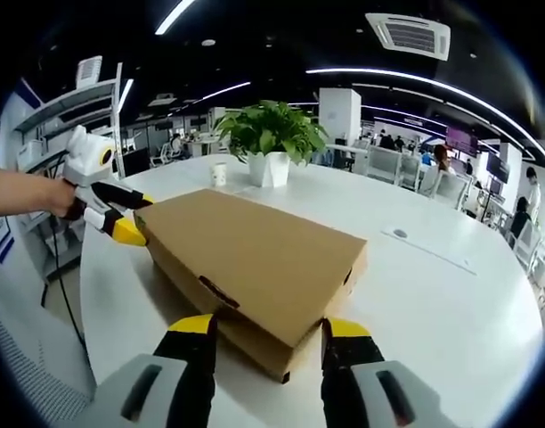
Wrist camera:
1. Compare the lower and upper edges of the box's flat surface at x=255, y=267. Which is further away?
Upper
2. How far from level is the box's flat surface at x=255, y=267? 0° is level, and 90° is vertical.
1 deg
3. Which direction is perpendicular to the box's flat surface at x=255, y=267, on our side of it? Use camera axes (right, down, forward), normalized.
(0.03, -0.91, -0.42)
